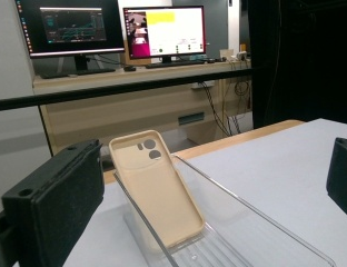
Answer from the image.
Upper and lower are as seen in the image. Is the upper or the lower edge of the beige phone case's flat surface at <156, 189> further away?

upper

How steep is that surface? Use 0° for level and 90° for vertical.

33°

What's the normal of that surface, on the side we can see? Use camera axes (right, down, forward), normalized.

(0.13, -0.63, -0.76)

